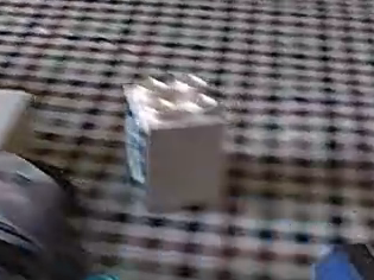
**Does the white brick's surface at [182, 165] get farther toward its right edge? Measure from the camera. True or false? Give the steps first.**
Normal (right, down, forward): [0.28, 0.50, -0.82]
Result: True

